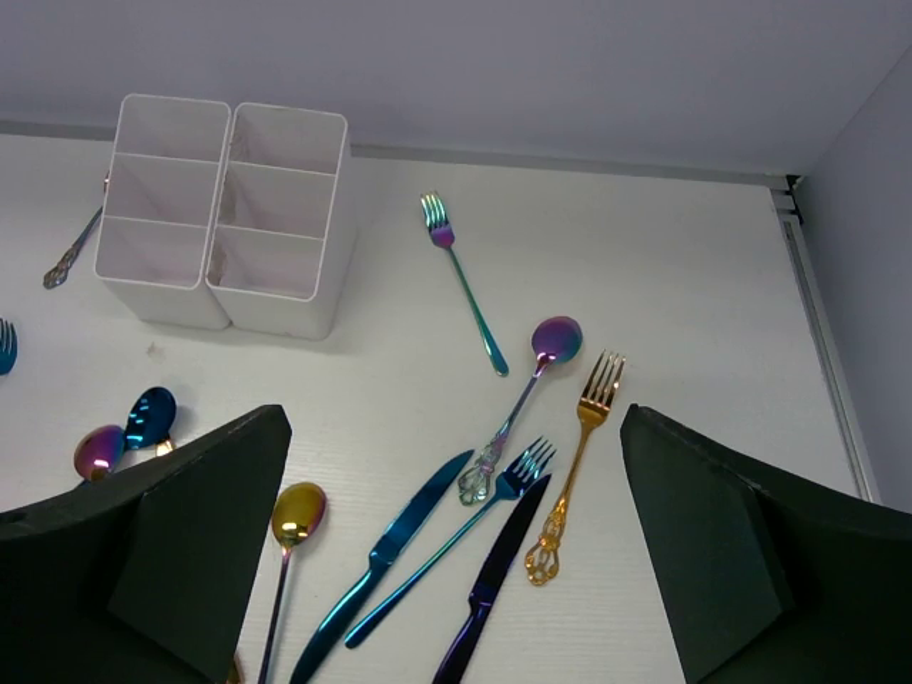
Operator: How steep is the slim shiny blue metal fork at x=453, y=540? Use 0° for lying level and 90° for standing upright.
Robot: 1 deg
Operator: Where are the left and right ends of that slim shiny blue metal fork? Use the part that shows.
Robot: x=346, y=646 and x=550, y=444
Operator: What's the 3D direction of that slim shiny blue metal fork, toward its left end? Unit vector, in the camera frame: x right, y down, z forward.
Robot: x=-0.72, y=0.60, z=-0.34
